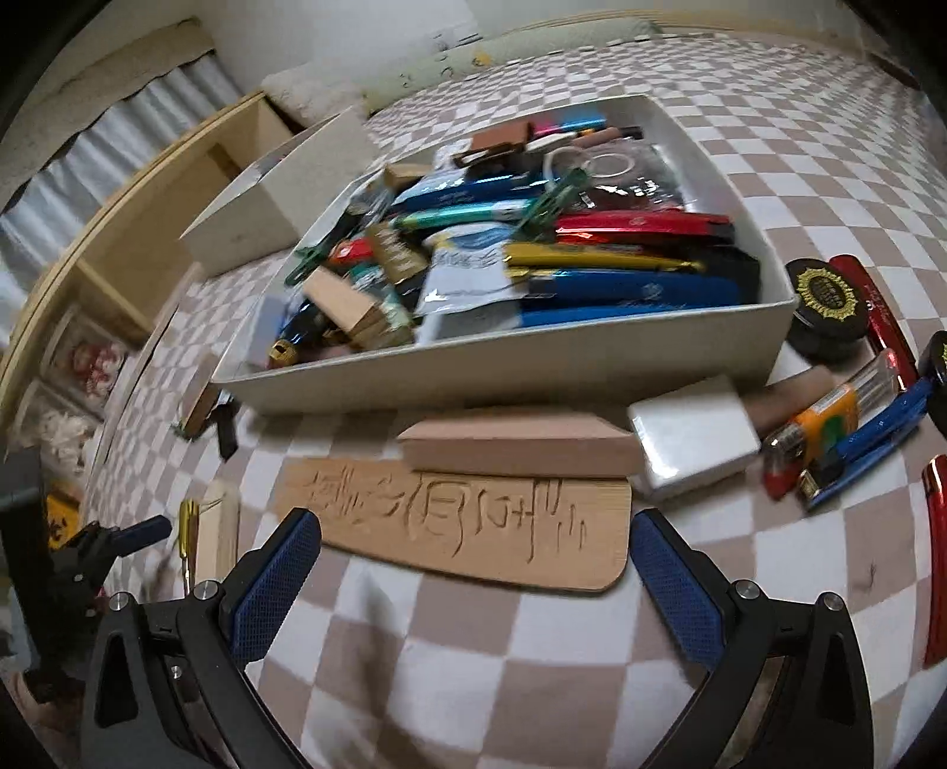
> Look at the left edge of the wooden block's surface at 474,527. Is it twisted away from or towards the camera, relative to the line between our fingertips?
away
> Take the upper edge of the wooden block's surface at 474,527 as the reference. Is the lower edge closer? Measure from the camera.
yes
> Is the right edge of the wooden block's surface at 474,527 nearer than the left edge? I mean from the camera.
yes
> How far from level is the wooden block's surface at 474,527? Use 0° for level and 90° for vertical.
3°
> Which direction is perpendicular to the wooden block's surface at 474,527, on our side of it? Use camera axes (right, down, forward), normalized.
[-0.39, -0.55, -0.74]
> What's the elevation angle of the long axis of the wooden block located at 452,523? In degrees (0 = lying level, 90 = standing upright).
0°
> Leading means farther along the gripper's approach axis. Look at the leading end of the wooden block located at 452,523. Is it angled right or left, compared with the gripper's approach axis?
left
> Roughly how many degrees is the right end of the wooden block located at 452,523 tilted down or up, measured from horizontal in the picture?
10° down
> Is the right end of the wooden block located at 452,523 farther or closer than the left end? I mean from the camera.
closer
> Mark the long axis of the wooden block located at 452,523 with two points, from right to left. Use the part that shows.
629,545 and 278,481
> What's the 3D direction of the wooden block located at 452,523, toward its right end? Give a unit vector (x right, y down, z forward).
[0.89, -0.02, -0.46]
